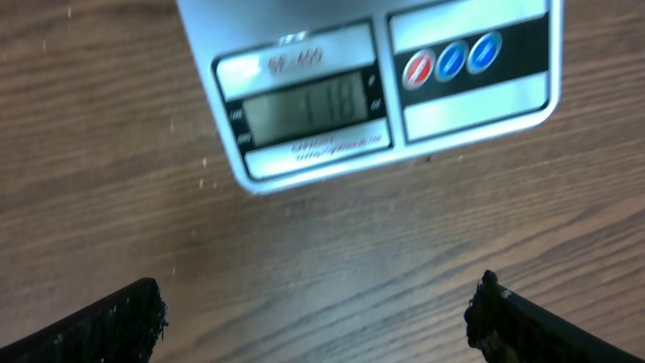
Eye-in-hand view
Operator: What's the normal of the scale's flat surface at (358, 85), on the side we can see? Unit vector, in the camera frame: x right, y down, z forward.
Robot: x=0.06, y=0.33, z=-0.94
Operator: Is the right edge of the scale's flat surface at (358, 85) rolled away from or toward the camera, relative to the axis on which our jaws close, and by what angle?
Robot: away by 4°
